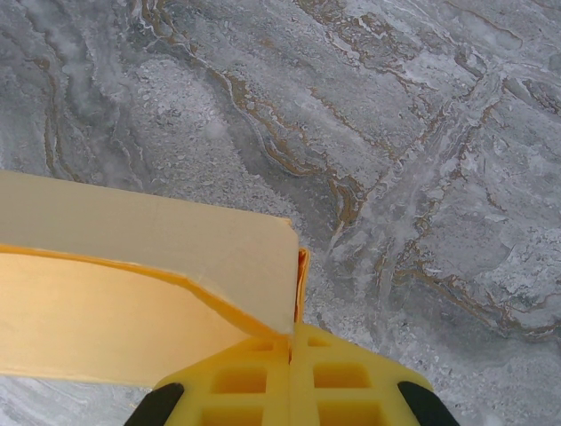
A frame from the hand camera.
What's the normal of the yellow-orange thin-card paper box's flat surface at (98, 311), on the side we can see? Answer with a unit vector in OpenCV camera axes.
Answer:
[0.04, 0.16, -0.99]
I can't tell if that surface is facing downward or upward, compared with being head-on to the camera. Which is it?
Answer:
down
